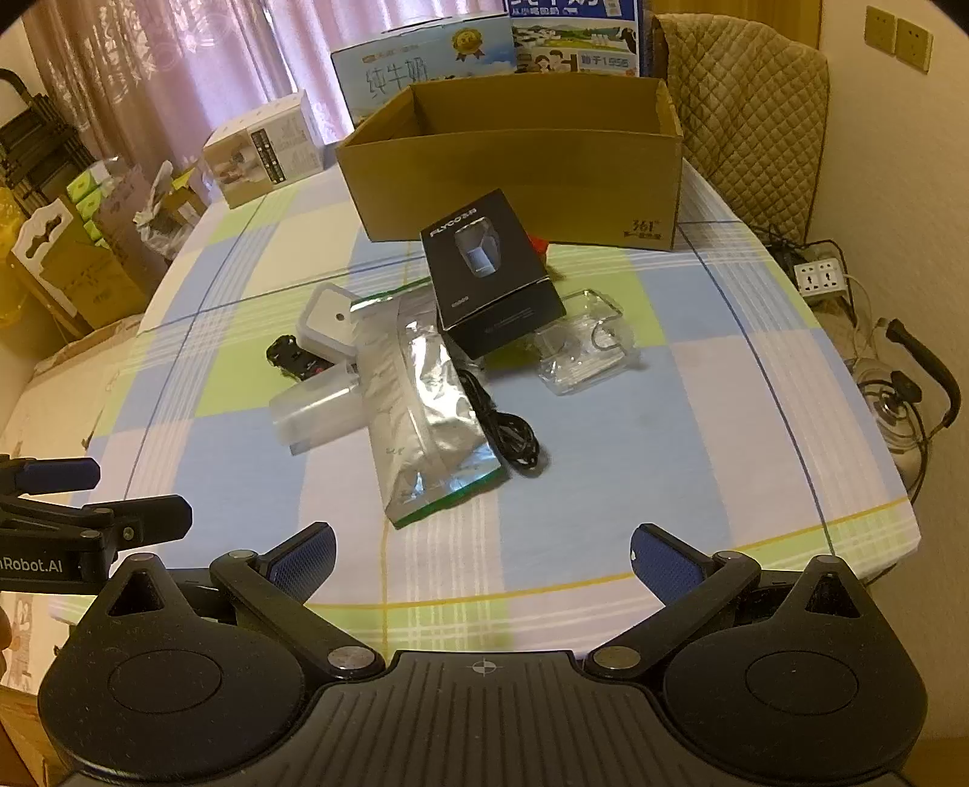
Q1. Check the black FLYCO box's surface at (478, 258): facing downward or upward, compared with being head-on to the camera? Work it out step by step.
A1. Normal (right, down, forward): [-0.42, -0.45, -0.79]
Result: Upward.

